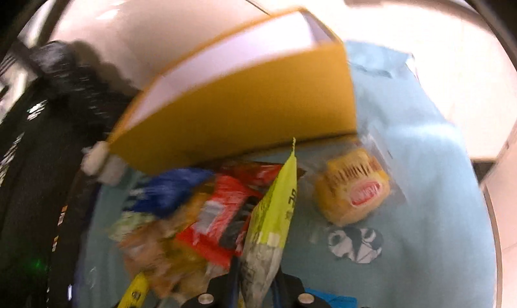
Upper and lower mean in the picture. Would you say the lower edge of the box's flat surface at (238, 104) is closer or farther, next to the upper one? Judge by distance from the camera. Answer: farther
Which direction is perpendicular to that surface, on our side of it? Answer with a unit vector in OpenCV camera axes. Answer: [-0.05, 0.79, -0.61]
